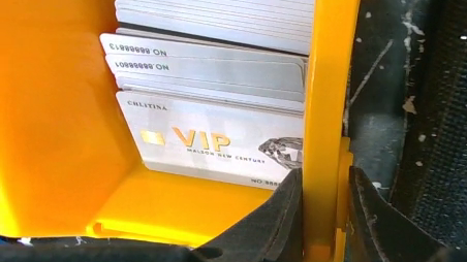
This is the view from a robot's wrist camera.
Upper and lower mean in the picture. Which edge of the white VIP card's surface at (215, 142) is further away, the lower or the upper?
The lower edge.
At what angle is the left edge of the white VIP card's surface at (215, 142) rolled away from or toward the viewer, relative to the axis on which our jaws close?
Away from the viewer by 8°.
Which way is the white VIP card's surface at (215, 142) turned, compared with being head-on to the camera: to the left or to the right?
To the left.
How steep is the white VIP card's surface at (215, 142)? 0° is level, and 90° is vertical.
14°.
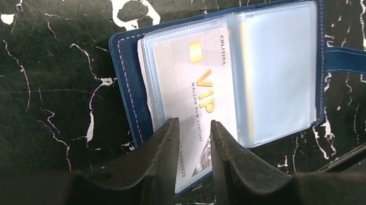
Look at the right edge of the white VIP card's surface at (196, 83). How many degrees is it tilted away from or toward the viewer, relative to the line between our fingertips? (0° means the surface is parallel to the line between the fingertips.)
Away from the viewer by 30°.
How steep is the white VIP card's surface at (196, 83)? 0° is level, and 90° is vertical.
9°.
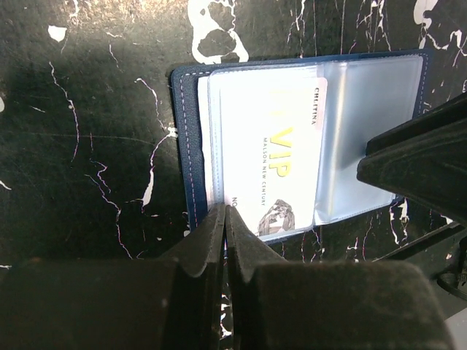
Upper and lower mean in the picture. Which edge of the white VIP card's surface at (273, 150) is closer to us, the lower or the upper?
The upper edge.
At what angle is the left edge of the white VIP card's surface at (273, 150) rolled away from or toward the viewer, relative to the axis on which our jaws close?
Toward the viewer by 19°.
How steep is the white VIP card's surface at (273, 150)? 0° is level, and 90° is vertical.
2°.
